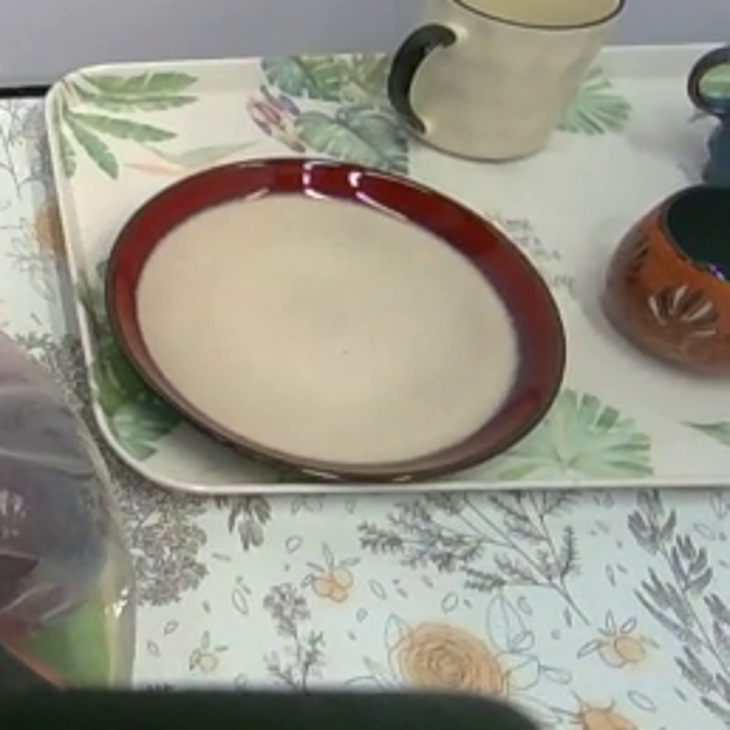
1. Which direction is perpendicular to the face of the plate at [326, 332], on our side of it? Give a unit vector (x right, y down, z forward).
x=0.25, y=-0.62, z=-0.74
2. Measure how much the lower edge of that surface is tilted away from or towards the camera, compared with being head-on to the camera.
Towards by 41°
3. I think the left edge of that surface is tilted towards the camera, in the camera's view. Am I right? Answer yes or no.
Yes
